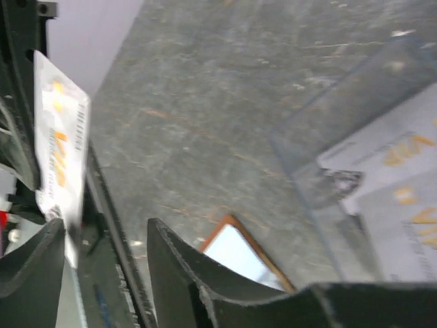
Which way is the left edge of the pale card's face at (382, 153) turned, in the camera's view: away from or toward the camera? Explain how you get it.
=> Normal (right, down, forward): (-0.67, -0.30, -0.68)
Result: away
